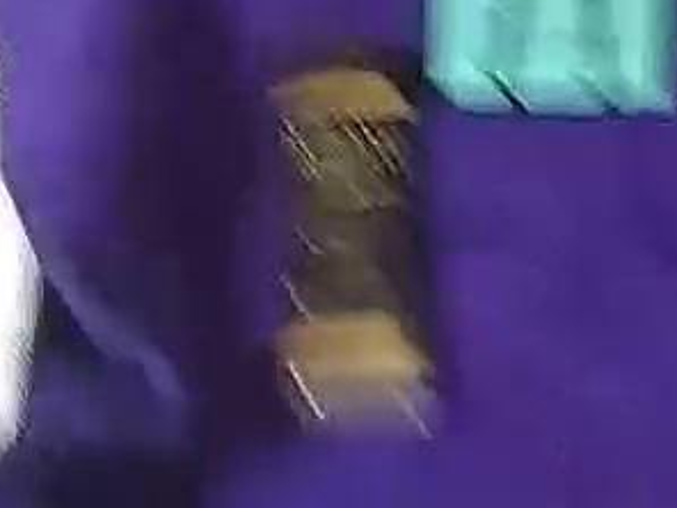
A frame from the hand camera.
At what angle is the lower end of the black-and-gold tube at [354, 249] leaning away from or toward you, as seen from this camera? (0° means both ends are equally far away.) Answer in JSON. {"direction": "toward", "degrees": 40}
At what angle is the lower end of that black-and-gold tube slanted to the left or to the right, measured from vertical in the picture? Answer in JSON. {"direction": "right", "degrees": 2}
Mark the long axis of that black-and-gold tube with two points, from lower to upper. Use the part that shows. [362, 437] and [352, 61]
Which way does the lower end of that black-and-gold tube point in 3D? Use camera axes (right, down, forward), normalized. (0.02, 0.78, -0.63)
